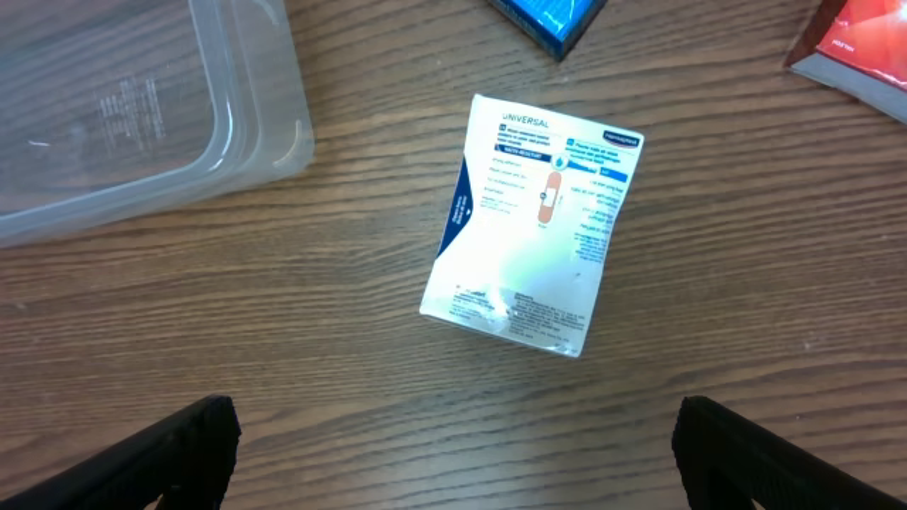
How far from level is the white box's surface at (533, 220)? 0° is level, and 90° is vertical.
5°.
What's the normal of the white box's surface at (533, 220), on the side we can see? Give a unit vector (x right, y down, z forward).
(-0.20, 0.05, -0.98)
